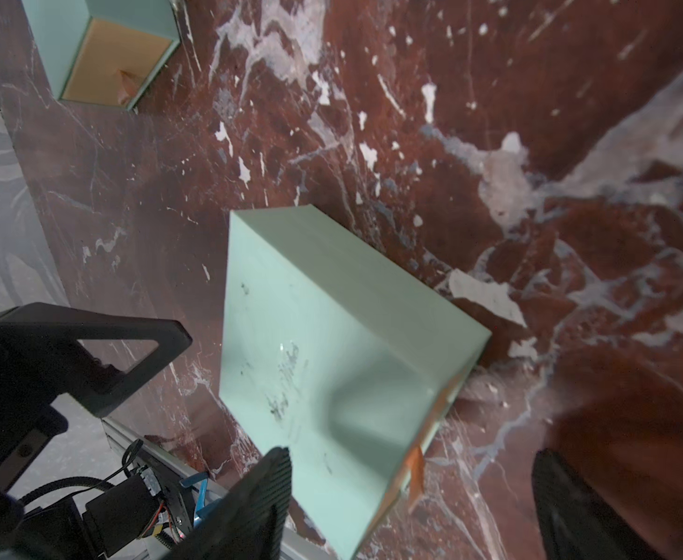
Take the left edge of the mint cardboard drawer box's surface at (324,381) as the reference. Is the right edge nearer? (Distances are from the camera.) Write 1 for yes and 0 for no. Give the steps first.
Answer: Normal (right, down, forward): x=-0.71, y=0.22, z=-0.67
Result: 1
